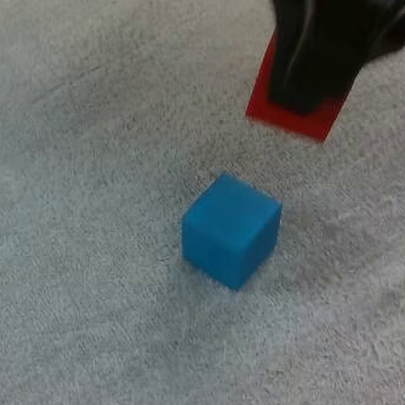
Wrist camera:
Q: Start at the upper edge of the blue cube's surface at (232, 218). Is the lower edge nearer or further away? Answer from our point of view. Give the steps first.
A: Normal (right, down, forward): x=-0.01, y=-0.54, z=-0.84
Result: nearer
